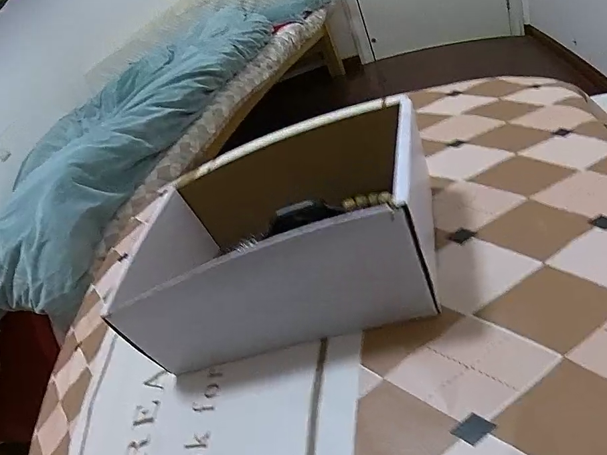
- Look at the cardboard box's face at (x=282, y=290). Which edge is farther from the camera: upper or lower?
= Lower.
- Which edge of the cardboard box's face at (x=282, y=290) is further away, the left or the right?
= Left.
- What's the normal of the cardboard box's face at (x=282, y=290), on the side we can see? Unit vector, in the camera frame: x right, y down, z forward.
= x=-0.14, y=0.63, z=-0.76
